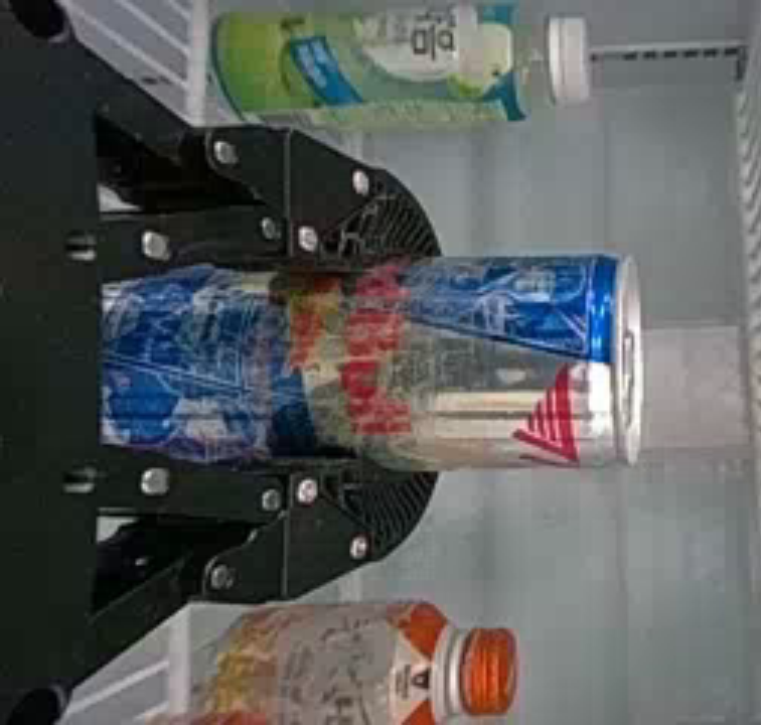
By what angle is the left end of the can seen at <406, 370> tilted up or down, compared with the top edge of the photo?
up by 2°
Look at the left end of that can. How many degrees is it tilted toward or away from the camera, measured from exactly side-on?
away from the camera by 25°
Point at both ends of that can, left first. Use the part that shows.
<101, 361> and <642, 377>
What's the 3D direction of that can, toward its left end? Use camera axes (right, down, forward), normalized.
(-0.91, -0.03, 0.41)
